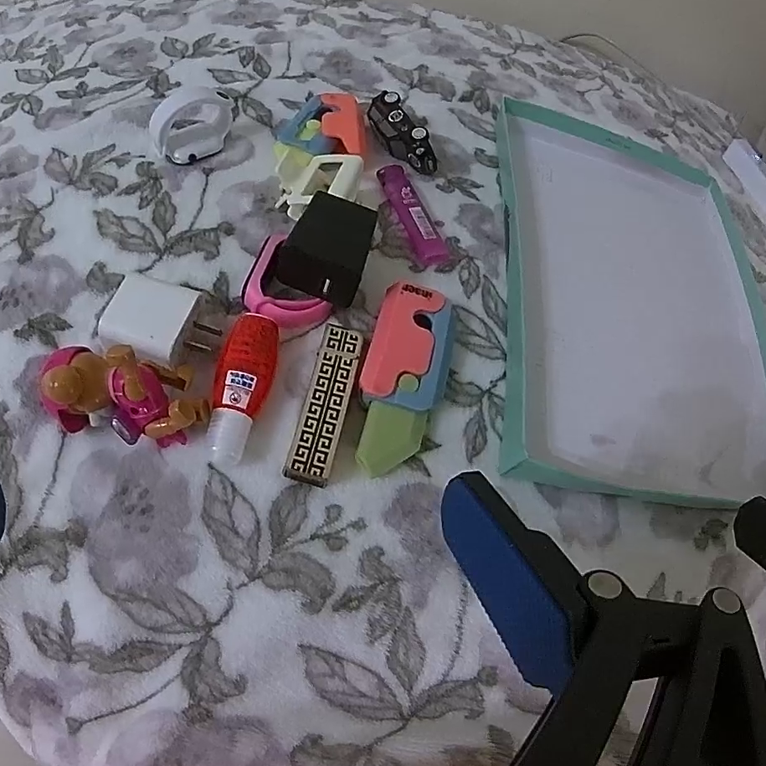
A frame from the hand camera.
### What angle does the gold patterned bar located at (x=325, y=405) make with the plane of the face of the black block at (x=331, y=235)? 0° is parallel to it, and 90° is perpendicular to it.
7 degrees

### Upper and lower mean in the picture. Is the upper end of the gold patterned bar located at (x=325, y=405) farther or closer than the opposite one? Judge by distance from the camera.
farther

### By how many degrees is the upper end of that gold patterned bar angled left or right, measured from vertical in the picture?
16 degrees right

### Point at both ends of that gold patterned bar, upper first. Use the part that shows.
(x=347, y=327) and (x=301, y=482)

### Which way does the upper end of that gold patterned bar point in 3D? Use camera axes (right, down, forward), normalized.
(0.20, -0.87, 0.46)

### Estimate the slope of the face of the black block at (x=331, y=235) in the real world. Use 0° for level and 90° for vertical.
9 degrees

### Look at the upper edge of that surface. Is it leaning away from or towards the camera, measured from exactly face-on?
away

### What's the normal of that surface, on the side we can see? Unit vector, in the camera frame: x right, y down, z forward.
(0.31, -0.49, -0.81)

